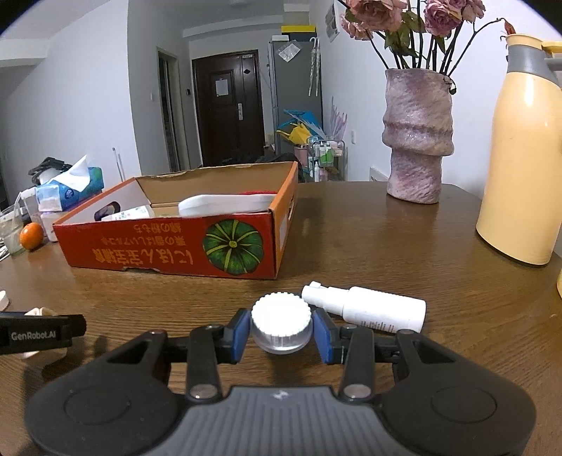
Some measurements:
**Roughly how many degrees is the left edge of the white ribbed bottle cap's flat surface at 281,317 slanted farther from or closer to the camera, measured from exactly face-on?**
closer by 4°

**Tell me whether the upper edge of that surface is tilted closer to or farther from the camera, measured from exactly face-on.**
farther

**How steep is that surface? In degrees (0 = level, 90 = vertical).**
7°

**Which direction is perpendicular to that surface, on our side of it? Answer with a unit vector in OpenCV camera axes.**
x=0.04, y=-0.88, z=-0.47

